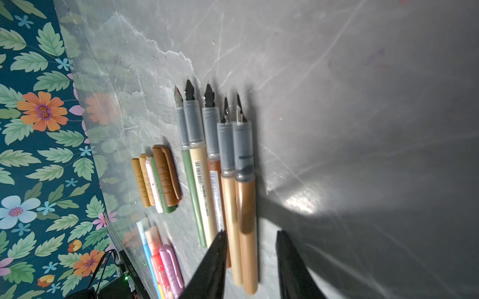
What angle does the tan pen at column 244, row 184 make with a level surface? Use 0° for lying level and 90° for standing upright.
3 deg
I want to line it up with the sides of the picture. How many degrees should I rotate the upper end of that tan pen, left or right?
Turn it right by 4 deg
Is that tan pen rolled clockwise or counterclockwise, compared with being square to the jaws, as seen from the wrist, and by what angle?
Counterclockwise by 4 deg
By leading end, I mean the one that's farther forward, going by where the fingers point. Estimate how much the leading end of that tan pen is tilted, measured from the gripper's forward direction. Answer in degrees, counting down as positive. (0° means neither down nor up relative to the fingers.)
-73
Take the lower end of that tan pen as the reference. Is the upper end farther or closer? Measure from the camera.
Closer
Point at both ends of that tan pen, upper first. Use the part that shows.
column 239, row 95 and column 252, row 294
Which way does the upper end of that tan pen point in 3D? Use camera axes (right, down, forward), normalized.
[-0.07, -0.98, -0.19]
